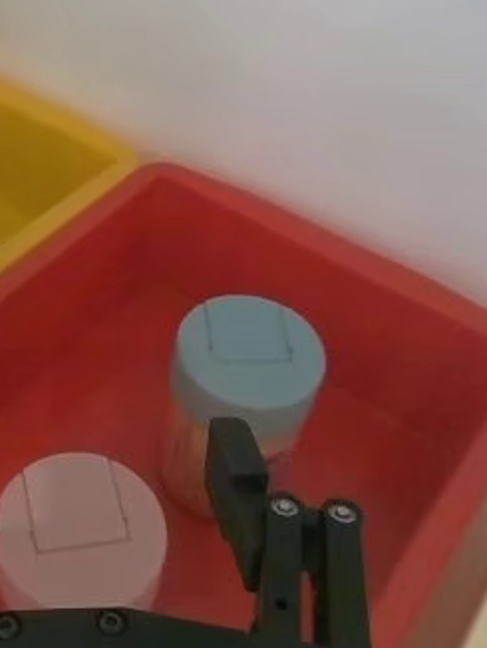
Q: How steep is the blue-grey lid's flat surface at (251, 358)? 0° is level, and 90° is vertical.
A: 1°.
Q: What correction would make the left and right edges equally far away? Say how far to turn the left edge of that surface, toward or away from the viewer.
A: Turn it 11° away from the viewer.
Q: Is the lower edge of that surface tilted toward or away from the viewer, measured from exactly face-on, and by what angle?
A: 36° toward the viewer.
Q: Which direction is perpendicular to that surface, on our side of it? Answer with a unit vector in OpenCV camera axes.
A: x=0.15, y=-0.61, z=-0.78
